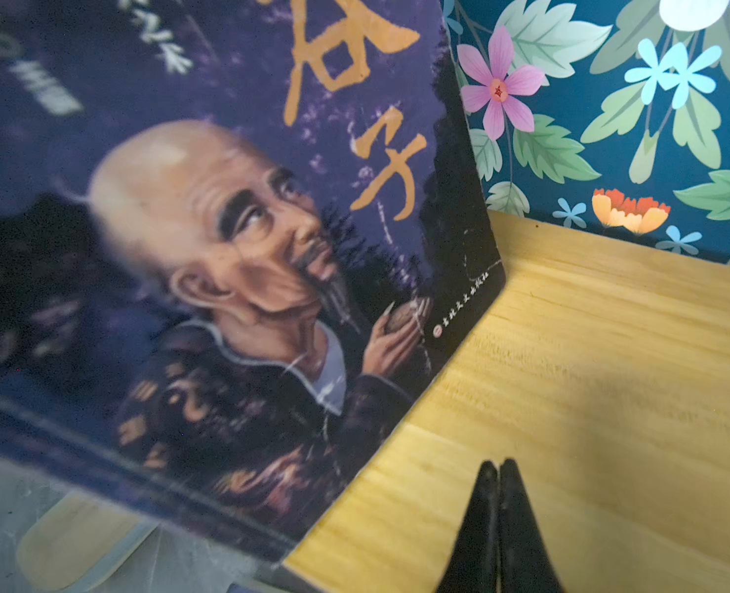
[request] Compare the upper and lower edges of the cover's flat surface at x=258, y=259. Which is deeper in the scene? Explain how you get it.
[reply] Normal (right, down, forward): (0.47, 0.26, -0.84)
Result: Lower.
